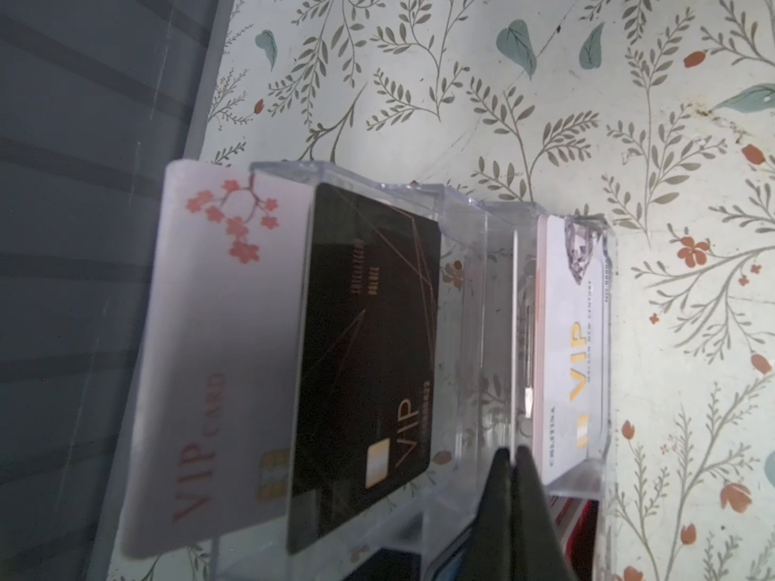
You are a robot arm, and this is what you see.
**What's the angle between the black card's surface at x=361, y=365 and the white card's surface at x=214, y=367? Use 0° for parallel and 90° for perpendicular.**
22 degrees.

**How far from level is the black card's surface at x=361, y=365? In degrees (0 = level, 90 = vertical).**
73 degrees.

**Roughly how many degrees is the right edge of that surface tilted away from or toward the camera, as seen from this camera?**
Away by 38 degrees.

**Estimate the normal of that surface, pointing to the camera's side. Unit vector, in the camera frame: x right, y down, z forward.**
(0.65, 0.02, -0.76)

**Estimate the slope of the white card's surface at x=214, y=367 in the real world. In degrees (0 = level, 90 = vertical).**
50 degrees.

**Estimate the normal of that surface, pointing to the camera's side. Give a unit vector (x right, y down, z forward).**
(0.31, 0.00, -0.95)

